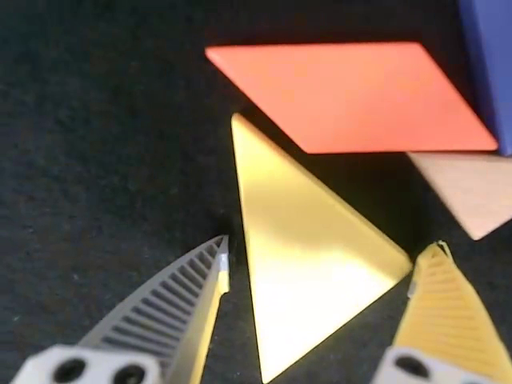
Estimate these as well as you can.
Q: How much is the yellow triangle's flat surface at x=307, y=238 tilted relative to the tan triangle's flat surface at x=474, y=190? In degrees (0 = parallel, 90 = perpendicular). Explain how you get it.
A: Normal (right, down, forward): x=0.00, y=0.37, z=-0.93
Other normal: x=-0.06, y=0.46, z=-0.89
Result: 7°
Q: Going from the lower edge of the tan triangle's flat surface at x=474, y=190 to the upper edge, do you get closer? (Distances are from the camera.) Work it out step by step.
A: Normal (right, down, forward): x=-0.06, y=0.46, z=-0.89
Result: yes
